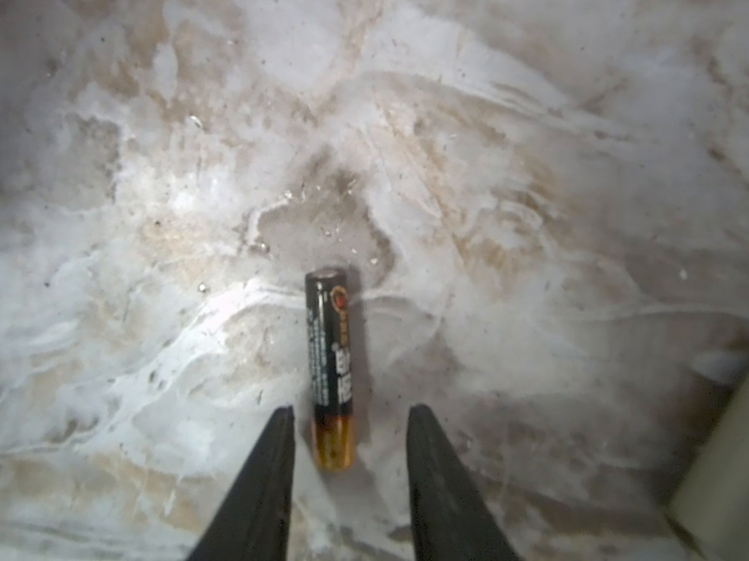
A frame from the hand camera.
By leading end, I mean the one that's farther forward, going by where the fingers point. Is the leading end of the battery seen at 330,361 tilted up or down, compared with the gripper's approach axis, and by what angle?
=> 66° up
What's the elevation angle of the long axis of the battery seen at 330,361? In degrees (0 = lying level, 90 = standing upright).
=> 2°
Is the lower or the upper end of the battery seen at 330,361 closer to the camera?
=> upper
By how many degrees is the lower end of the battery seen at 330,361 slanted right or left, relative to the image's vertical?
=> 2° right
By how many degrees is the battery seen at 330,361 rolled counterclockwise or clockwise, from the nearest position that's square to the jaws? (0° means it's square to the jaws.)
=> 2° counterclockwise
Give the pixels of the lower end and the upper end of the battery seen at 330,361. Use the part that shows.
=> 335,471 and 326,267
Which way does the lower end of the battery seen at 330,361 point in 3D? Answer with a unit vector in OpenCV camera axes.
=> x=0.03, y=0.97, z=0.24
